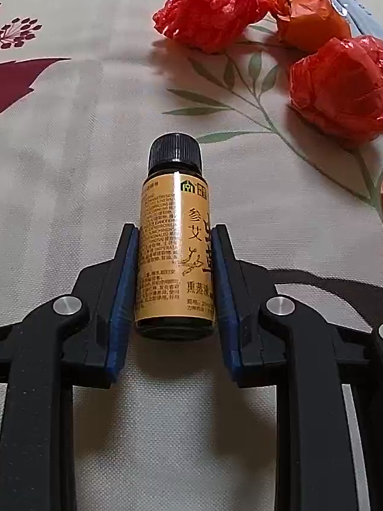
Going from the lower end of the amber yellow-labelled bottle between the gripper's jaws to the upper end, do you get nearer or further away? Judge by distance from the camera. Further away.
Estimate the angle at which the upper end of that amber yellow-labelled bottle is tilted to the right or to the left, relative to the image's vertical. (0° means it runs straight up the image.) Right by 1 deg.
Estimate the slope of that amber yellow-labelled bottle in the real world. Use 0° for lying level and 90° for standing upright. 0 deg.
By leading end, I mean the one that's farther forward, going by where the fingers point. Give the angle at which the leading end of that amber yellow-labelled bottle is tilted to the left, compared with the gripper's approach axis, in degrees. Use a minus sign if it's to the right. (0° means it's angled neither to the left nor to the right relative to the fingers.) -1
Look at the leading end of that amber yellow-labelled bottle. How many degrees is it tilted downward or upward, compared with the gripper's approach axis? Up by 35 deg.
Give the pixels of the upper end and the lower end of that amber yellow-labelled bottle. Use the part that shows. (174, 133) and (172, 339)
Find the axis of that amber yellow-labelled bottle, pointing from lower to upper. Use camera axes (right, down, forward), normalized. x=-0.02, y=-0.92, z=0.38
